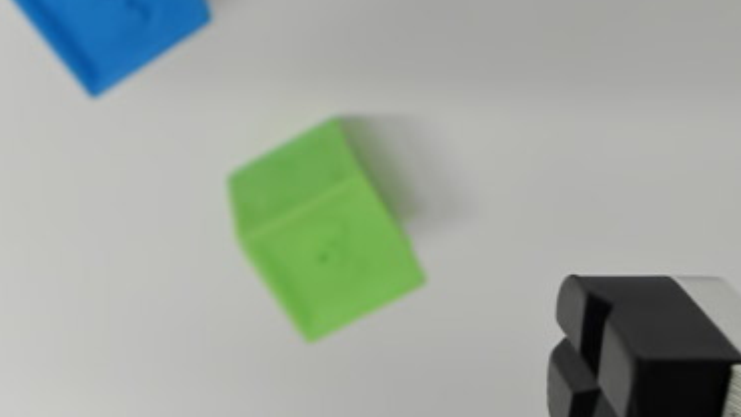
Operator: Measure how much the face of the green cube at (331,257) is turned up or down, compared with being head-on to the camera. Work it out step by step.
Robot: Normal (right, down, forward): (0.19, 0.45, -0.87)
Result: 30° down
